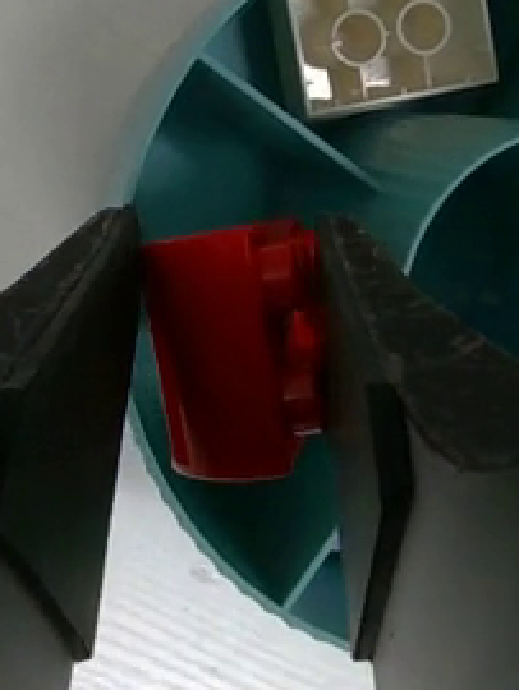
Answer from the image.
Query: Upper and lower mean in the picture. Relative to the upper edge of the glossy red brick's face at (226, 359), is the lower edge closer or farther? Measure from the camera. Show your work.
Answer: Normal (right, down, forward): (-0.27, 0.21, -0.94)
Result: farther
